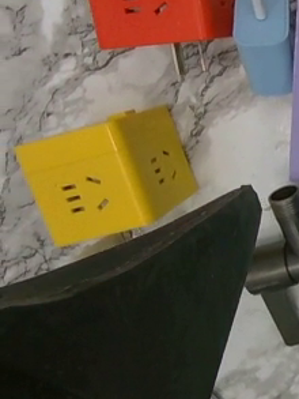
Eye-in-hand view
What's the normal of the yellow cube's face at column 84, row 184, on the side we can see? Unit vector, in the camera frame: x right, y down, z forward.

(-0.45, 0.32, -0.83)

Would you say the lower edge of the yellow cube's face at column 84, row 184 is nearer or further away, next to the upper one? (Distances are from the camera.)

Further away

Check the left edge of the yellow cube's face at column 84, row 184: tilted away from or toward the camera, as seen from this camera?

Away from the camera

